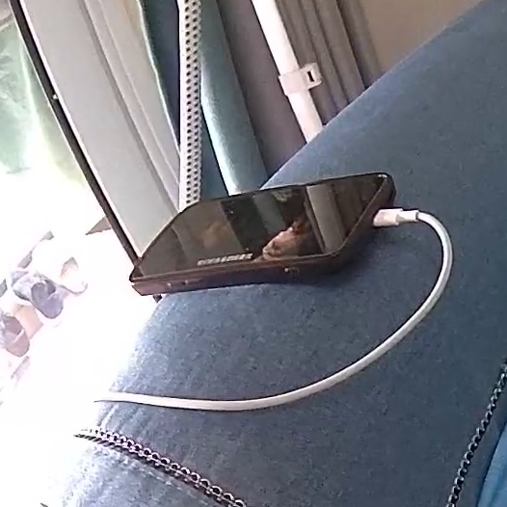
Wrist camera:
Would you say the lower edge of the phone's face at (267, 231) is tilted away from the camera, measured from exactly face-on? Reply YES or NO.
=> NO
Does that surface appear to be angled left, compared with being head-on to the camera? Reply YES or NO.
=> YES
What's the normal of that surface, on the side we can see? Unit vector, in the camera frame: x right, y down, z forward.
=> x=-0.43, y=-0.78, z=-0.45
